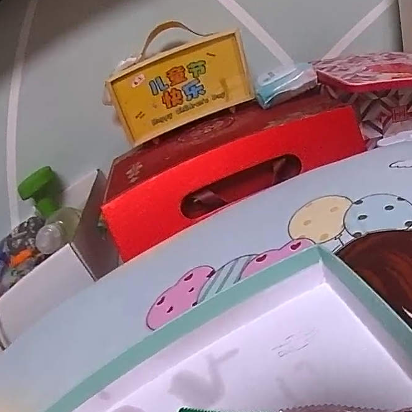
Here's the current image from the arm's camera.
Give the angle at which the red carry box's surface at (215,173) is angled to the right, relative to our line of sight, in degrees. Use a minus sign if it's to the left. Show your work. Normal (right, down, forward): [0.01, -0.01, -1.00]
Result: 2
